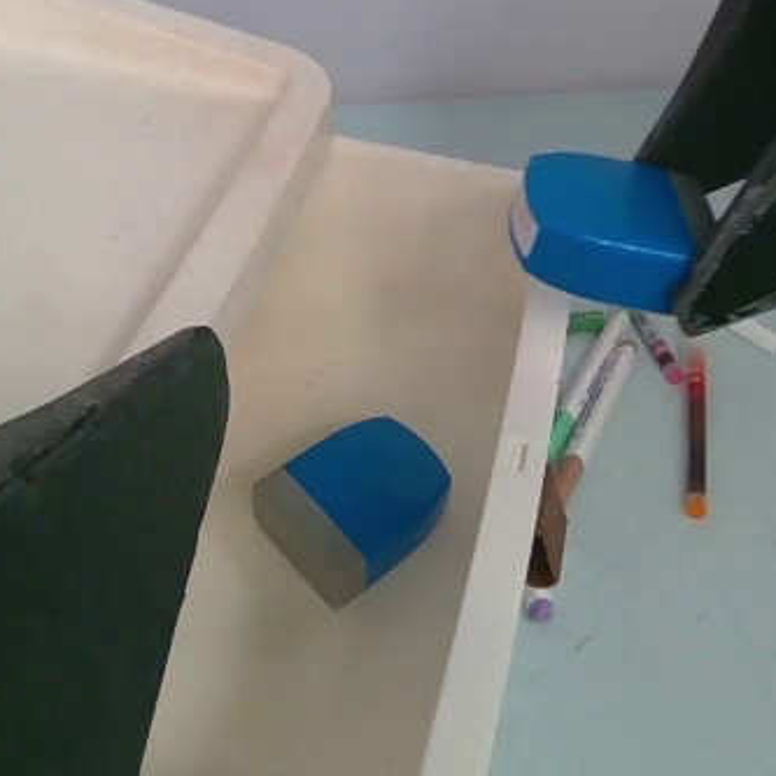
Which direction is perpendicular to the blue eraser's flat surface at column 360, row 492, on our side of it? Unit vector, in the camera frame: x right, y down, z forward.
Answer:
[0.19, -0.63, -0.75]
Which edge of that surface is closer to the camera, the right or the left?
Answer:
the left edge
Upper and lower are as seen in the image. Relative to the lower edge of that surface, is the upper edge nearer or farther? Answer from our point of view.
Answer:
farther
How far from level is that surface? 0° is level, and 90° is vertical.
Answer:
9°
